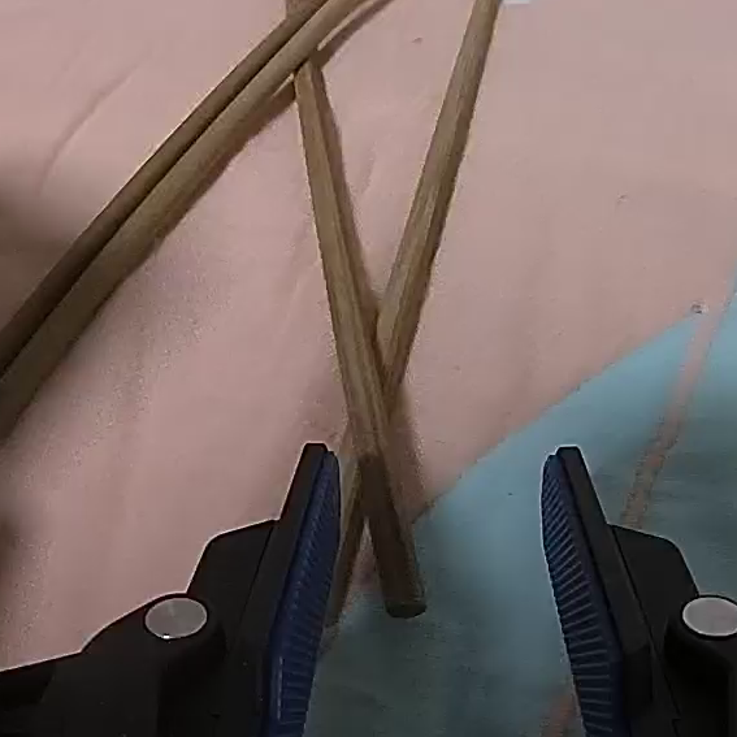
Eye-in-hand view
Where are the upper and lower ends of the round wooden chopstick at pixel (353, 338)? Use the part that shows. (306, 59) and (408, 616)
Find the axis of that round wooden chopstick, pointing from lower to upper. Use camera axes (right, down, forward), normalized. [-0.16, -0.83, 0.53]
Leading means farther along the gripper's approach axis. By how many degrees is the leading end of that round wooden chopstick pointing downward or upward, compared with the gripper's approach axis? Up by 36 degrees.
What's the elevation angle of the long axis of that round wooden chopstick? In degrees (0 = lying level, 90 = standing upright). 1 degree.
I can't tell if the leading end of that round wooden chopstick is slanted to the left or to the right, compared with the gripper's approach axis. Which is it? Left.
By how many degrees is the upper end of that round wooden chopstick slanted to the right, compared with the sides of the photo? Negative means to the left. -10
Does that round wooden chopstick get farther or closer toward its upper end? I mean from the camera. Farther.
